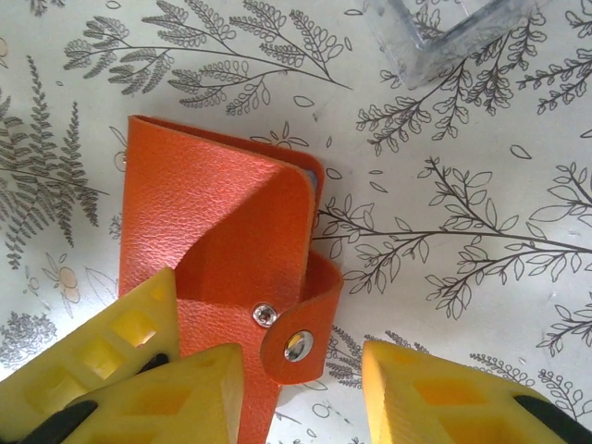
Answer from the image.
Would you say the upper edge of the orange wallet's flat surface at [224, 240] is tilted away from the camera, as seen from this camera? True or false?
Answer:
False
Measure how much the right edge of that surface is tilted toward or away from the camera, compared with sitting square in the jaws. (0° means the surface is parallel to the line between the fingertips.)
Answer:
Toward by 24°
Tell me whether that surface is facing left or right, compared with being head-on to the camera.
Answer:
Left
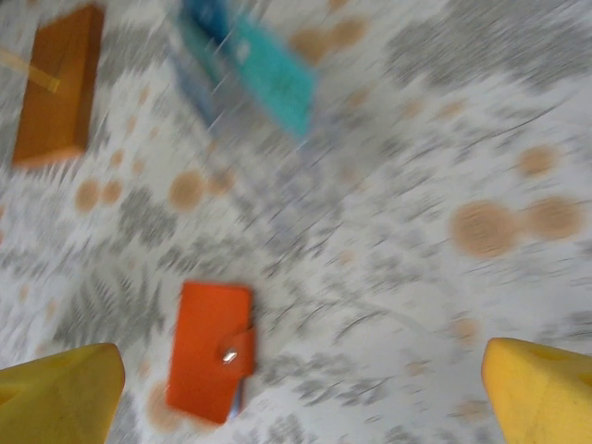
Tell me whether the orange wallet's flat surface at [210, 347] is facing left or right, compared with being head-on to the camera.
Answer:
Left
